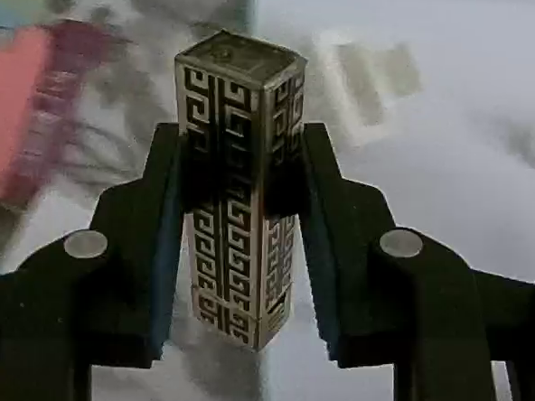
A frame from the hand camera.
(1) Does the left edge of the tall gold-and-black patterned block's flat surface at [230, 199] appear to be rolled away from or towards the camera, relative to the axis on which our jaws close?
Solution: Away
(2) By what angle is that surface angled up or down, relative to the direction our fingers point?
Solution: Down by 2°
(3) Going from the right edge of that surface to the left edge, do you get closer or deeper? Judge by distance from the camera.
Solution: Deeper
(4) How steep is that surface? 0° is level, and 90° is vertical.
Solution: 61°
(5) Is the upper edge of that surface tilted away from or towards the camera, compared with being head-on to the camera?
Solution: Towards
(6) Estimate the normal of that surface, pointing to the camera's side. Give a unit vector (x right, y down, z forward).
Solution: x=-0.43, y=0.54, z=-0.72
